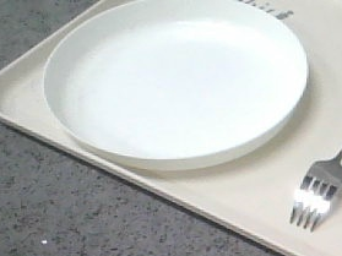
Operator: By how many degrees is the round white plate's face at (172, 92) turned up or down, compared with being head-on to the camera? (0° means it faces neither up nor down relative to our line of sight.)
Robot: 51 degrees up
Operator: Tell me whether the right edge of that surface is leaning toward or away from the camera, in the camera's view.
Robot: Toward the camera
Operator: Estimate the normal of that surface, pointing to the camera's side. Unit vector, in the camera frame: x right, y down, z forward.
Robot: (-0.16, -0.74, -0.66)
